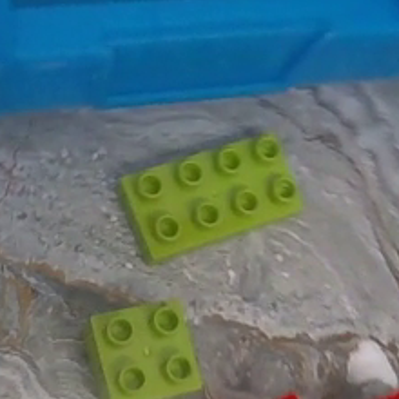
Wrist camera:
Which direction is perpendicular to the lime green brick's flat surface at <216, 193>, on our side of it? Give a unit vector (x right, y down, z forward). (0.30, -0.40, -0.86)
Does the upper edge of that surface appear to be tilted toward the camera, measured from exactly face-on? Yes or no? no
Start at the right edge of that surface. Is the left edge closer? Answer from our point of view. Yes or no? yes
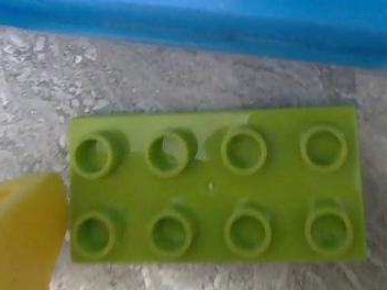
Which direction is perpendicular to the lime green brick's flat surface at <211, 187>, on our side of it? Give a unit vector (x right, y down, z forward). (-0.23, 0.10, -0.97)
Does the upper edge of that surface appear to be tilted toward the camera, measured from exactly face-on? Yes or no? yes
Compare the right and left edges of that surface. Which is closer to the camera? the right edge
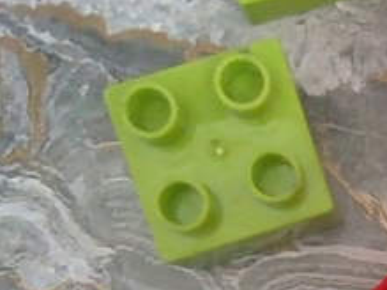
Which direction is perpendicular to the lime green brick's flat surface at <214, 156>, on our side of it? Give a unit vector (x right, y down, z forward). (-0.27, -0.23, -0.93)
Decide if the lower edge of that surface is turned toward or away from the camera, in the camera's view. toward the camera
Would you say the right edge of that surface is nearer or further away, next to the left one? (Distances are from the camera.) nearer
